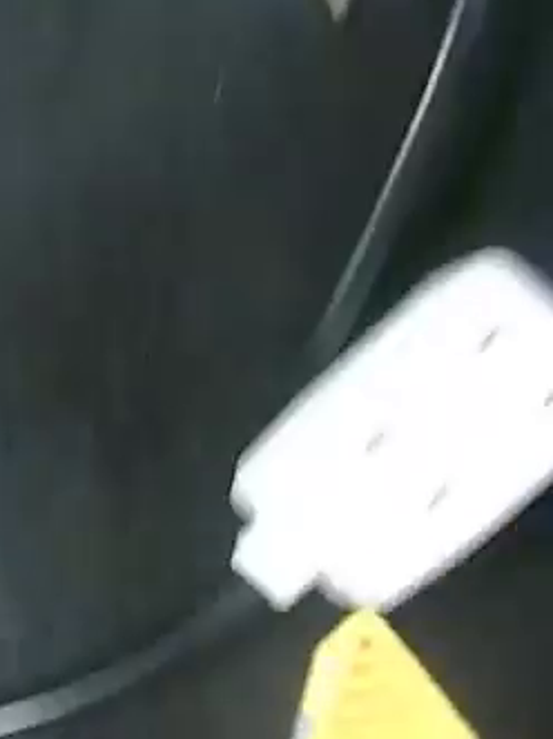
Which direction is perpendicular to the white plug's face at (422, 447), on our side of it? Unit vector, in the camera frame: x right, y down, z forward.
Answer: (0.07, -0.19, -0.98)
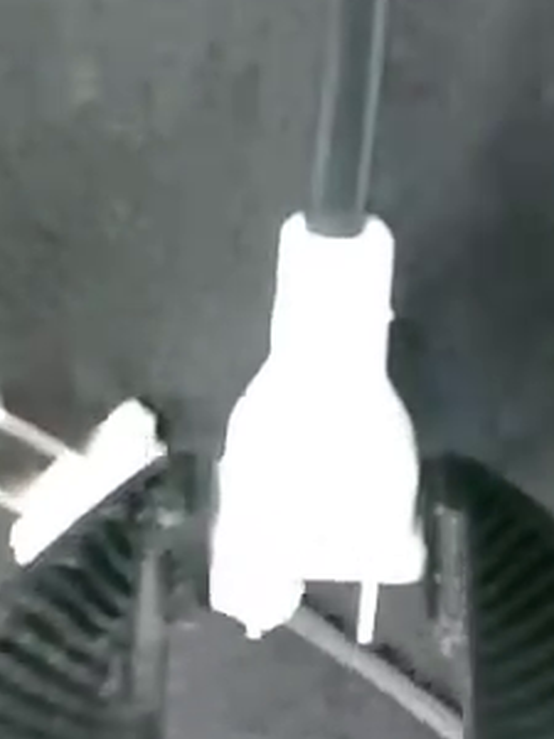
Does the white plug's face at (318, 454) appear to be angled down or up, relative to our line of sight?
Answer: down
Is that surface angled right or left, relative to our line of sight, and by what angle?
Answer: 3° left
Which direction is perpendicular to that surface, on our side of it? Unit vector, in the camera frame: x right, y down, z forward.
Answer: (-0.08, 0.34, -0.94)
